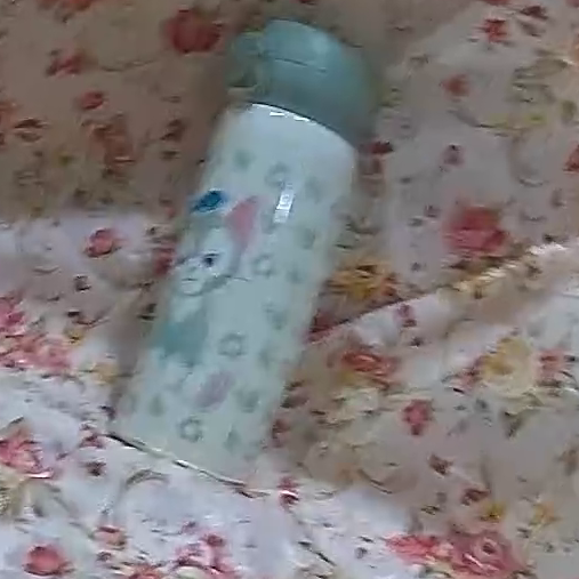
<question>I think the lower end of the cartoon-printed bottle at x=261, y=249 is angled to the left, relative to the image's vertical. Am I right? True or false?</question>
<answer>true</answer>
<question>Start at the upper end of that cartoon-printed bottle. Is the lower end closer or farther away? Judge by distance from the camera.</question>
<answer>closer</answer>
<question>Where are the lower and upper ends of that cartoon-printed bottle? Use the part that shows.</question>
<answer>x=181, y=467 and x=322, y=28</answer>
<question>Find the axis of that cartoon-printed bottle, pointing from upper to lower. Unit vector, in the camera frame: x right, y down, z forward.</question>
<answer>[-0.35, 0.93, -0.11]</answer>
